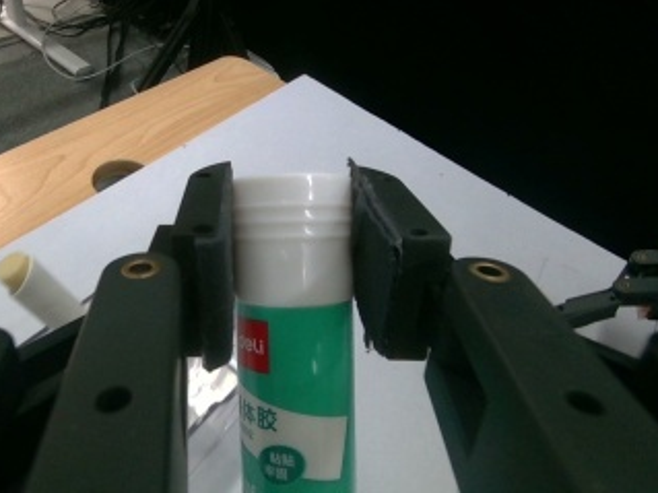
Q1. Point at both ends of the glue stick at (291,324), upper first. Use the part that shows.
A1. (287,174) and (295,492)

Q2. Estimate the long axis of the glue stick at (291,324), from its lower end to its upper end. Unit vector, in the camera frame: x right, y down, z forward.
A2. x=-0.03, y=-1.00, z=0.00

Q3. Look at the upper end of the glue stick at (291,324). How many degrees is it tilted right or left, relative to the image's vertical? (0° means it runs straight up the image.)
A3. 1 degree left

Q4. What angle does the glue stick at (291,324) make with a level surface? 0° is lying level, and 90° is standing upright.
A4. 41 degrees

